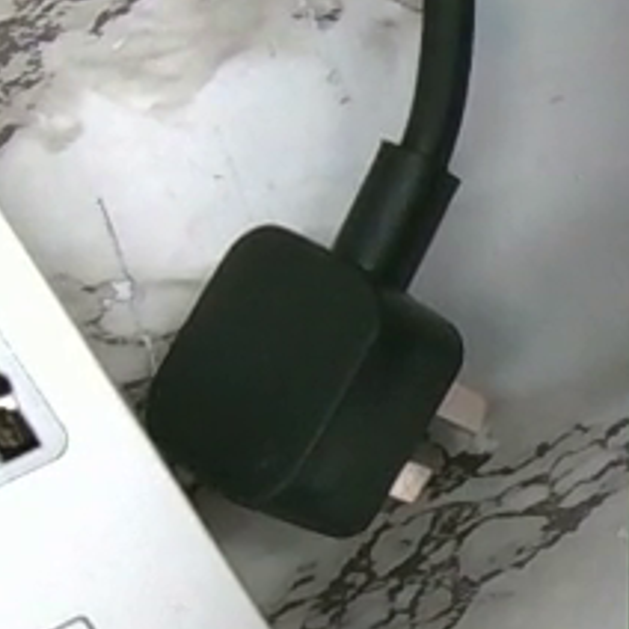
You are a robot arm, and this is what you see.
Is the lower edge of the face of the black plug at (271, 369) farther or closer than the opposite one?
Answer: Closer
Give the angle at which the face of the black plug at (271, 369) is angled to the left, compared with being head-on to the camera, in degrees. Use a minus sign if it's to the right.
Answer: 30
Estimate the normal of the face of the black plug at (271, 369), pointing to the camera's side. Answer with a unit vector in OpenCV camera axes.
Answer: (-0.45, -0.30, -0.84)
